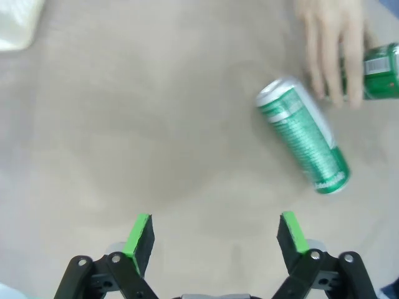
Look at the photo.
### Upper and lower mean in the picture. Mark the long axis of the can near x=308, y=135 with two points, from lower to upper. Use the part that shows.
x=339, y=191 and x=272, y=82

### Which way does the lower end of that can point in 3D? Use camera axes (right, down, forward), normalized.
[0.64, 0.75, 0.19]

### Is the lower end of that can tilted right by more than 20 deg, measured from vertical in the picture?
Yes.

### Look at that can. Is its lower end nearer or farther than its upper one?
Farther.

